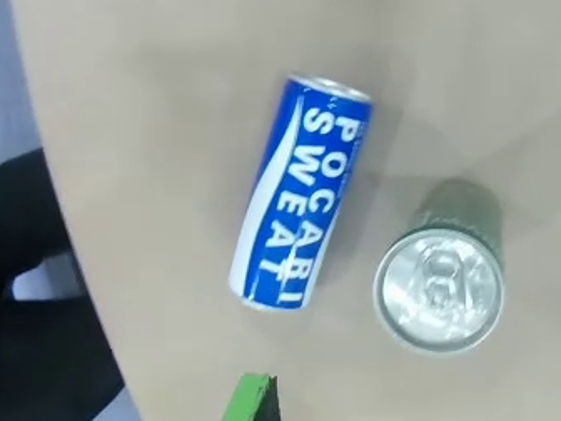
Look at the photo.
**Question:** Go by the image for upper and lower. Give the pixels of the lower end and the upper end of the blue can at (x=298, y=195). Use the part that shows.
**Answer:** (x=267, y=310) and (x=331, y=81)

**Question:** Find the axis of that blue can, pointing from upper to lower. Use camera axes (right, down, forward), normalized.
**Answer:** [-0.25, 0.93, 0.28]

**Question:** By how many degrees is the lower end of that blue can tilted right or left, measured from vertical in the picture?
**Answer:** Left by 16 deg.

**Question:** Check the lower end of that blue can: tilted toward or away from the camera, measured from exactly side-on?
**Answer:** Away.

